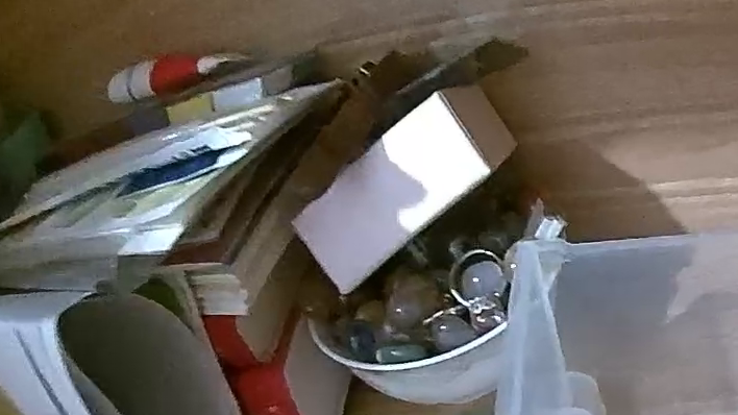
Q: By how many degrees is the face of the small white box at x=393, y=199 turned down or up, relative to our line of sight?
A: down by 14 degrees
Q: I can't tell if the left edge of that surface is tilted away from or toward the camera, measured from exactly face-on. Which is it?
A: away
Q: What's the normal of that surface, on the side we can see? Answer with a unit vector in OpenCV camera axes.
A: (-0.30, 0.25, -0.92)
